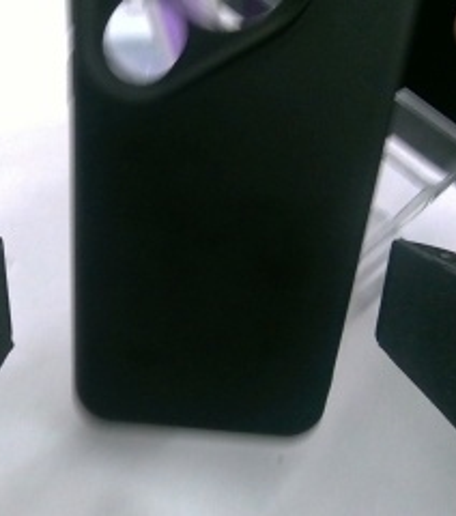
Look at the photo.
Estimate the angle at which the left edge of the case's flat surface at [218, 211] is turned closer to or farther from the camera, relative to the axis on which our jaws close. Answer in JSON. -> {"direction": "farther", "degrees": 2}
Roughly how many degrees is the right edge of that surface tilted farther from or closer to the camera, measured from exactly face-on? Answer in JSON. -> {"direction": "farther", "degrees": 6}
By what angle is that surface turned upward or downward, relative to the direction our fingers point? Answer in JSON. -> {"direction": "down", "degrees": 1}
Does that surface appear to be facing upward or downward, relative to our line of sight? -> Down
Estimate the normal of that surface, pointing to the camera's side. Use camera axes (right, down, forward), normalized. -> [0.12, 0.32, -0.94]
